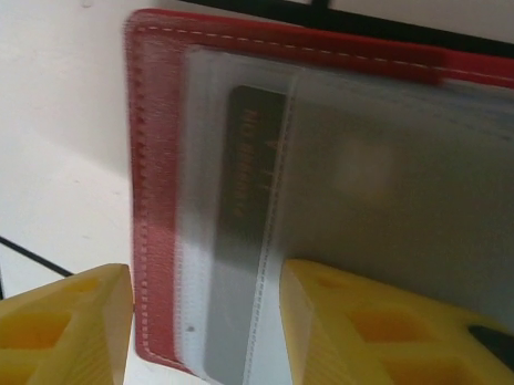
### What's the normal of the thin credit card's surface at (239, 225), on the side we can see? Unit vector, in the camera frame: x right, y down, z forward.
(-0.38, 0.51, -0.77)

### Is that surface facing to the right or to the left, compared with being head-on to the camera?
Left.

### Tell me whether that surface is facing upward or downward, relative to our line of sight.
Down.

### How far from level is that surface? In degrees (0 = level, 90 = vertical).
3 degrees.

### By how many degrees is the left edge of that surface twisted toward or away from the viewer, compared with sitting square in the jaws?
29 degrees away.

